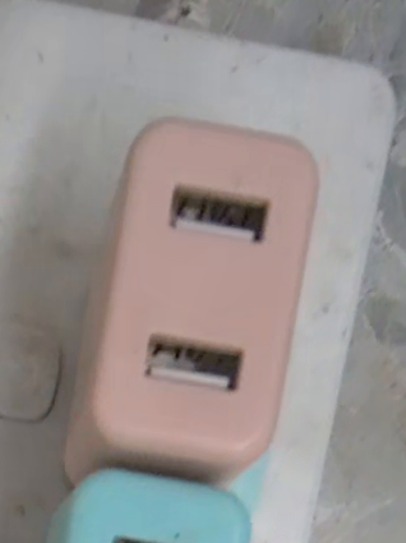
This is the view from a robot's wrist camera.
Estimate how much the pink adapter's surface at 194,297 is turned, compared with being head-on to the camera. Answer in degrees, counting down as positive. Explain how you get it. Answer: Normal (right, down, forward): x=0.20, y=-0.35, z=-0.92
Result: -20
